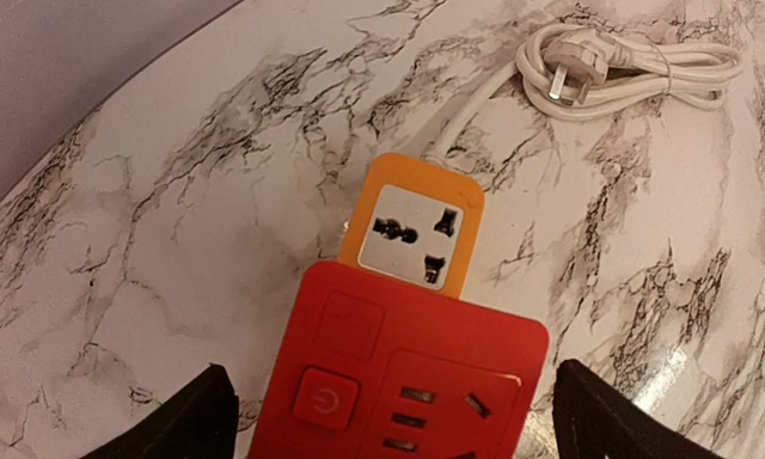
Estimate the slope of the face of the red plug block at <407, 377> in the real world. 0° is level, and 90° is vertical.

1 deg

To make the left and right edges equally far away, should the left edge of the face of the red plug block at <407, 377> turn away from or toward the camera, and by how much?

turn it away from the camera by 7 deg

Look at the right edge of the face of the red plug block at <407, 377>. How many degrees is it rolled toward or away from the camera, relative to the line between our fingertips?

away by 6 deg

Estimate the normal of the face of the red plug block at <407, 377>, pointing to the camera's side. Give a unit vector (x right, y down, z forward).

(0.07, -0.18, -0.98)

